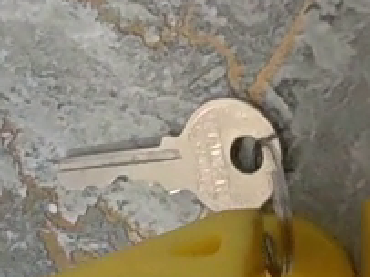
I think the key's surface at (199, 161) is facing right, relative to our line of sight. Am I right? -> No
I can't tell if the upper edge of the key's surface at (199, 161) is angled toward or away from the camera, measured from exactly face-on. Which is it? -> Toward
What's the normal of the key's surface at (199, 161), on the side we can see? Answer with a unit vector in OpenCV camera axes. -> [-0.52, 0.27, -0.81]
